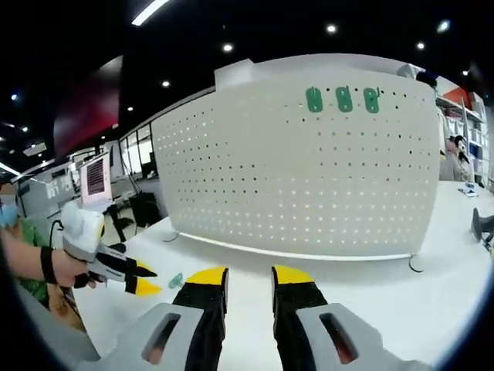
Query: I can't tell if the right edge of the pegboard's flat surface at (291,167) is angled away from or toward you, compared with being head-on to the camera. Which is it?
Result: Toward me
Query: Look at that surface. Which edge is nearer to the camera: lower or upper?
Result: The upper edge
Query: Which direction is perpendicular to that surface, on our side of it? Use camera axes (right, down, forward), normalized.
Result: [-0.42, 0.28, -0.86]
